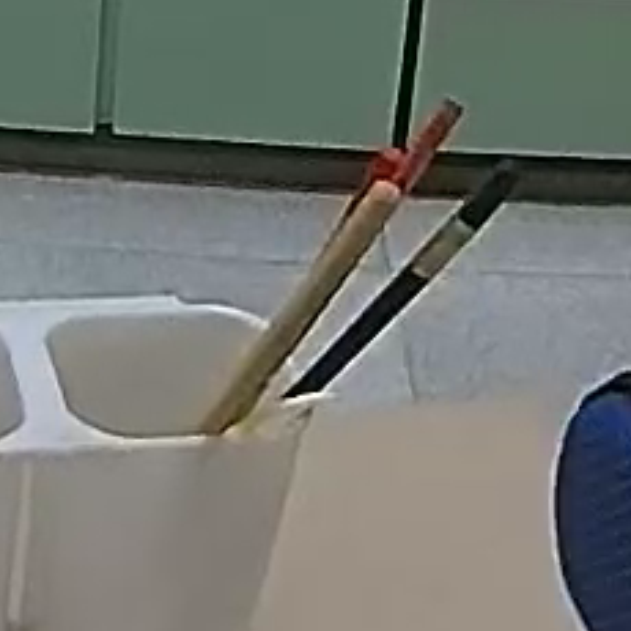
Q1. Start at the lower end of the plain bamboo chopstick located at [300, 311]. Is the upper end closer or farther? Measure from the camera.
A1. Closer.

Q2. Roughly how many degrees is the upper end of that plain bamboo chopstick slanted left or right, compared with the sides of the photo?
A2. 36 degrees right.

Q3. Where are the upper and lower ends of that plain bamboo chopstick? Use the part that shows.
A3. [393, 181] and [205, 439]

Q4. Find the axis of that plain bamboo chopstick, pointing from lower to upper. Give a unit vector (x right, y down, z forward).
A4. [0.47, -0.64, -0.61]

